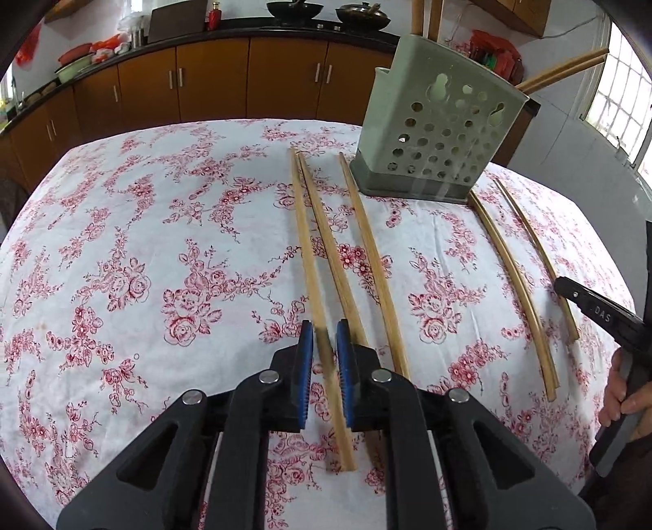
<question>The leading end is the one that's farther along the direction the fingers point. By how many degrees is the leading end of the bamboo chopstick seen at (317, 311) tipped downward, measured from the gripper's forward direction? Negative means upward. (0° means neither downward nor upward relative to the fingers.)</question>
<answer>-40</answer>
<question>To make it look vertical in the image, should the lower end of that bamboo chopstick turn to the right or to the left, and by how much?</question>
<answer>Turn it to the left by 10 degrees.</answer>
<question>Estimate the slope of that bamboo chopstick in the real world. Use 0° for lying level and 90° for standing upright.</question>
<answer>0 degrees.</answer>
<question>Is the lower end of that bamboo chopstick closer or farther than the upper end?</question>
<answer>Closer.</answer>
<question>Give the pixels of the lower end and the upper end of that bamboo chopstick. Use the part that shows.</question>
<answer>(349, 471) and (290, 148)</answer>
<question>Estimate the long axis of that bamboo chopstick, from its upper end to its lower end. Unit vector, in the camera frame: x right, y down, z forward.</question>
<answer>(0.18, 0.81, -0.56)</answer>
